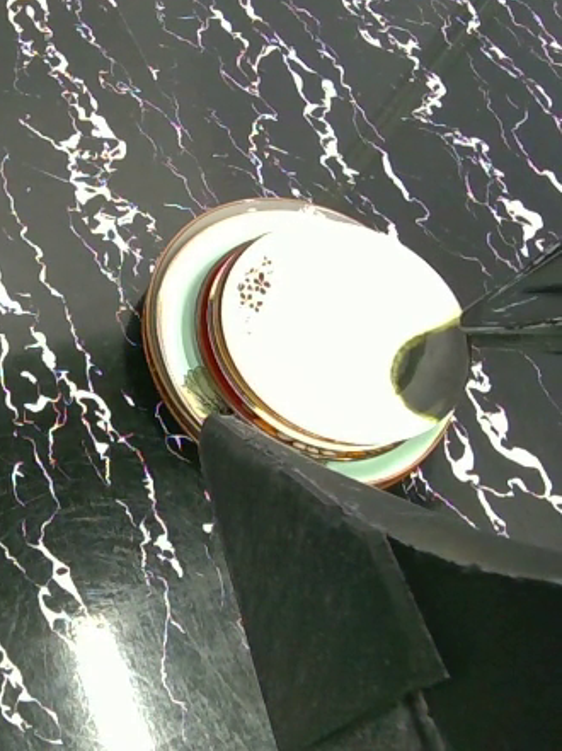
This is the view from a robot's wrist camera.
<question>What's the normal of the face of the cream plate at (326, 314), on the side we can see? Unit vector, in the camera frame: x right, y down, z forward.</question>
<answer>[0.31, -0.24, -0.92]</answer>
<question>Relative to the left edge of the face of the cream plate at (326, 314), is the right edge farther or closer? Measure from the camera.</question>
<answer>farther</answer>
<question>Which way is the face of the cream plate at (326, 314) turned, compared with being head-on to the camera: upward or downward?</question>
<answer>upward</answer>
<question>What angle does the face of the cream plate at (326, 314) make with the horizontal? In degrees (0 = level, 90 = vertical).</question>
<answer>11°</answer>
